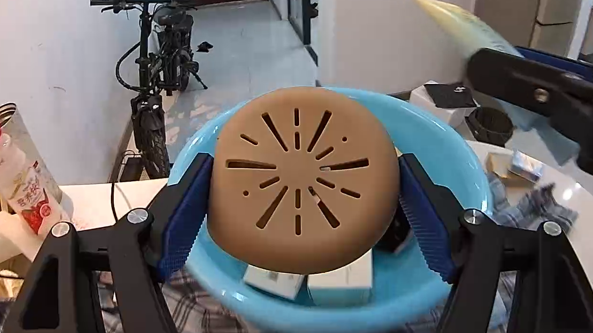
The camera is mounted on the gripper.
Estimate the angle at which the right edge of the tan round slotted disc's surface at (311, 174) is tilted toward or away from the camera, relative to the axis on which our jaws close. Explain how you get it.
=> Normal (right, down, forward): x=-0.03, y=-0.36, z=-0.93
Line between the fingertips: x=1.00, y=0.01, z=-0.02
Result: Toward the camera by 1°.
